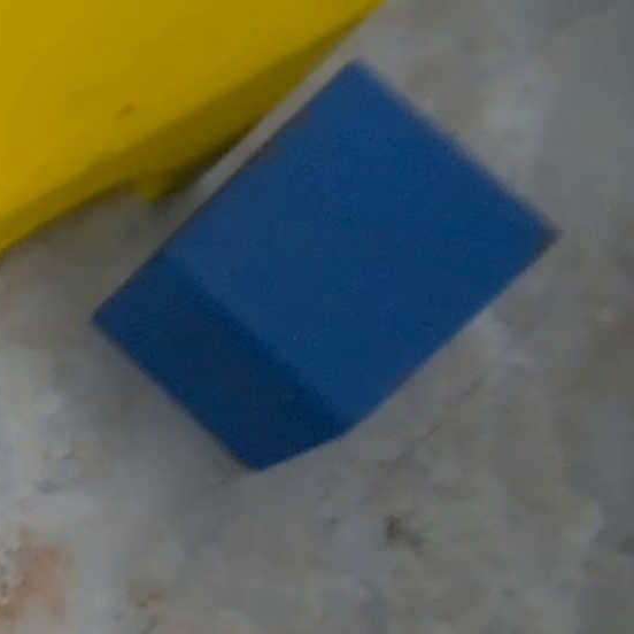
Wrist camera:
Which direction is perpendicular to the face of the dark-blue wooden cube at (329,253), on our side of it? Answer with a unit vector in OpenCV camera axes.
[0.54, -0.34, -0.77]

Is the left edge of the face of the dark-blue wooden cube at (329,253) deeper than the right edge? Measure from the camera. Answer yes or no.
No.

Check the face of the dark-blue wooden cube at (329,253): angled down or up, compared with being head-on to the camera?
Up.

